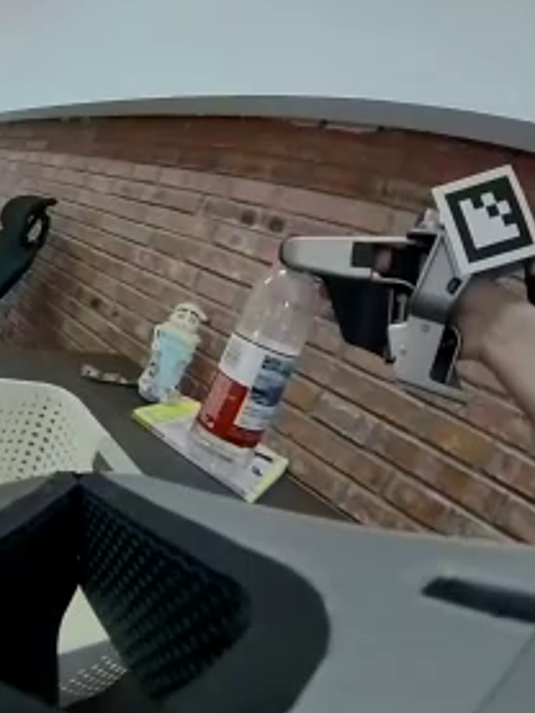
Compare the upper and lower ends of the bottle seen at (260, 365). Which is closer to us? the upper end
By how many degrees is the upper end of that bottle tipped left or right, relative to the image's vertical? right by 24 degrees
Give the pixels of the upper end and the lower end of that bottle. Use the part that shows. (298, 272) and (216, 456)
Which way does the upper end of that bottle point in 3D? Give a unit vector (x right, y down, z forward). x=0.39, y=-0.91, z=-0.15
